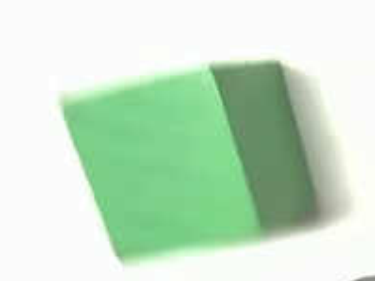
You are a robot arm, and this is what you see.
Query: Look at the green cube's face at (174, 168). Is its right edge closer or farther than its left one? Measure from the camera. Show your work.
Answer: Normal (right, down, forward): (-0.44, 0.14, -0.89)
Result: closer
